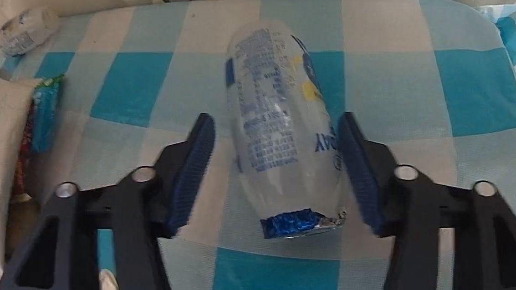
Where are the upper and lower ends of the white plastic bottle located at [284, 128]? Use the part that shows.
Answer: [263, 20] and [305, 234]
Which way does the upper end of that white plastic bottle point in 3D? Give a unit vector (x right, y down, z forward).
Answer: x=-0.14, y=-0.95, z=0.26
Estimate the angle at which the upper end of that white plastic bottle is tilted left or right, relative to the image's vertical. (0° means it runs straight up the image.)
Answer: Left by 11°.
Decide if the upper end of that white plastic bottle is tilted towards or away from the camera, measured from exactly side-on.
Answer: Away.
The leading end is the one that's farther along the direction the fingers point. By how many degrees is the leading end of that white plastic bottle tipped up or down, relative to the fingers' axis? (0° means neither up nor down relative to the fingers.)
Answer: Up by 41°.
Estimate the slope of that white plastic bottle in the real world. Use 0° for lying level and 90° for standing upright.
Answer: 5°.
